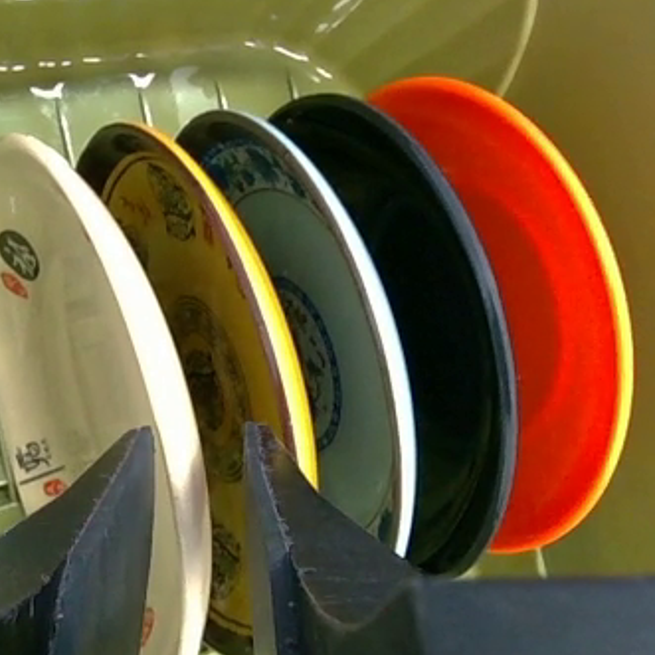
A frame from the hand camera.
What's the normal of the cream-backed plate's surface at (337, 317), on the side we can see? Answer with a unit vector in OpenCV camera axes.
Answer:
(-0.86, 0.22, -0.46)
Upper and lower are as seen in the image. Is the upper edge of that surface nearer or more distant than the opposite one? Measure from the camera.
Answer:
Nearer.
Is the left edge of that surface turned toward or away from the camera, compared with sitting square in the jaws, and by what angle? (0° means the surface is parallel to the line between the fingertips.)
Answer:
Away from the camera by 66 degrees.
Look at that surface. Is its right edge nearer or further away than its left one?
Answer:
Nearer.
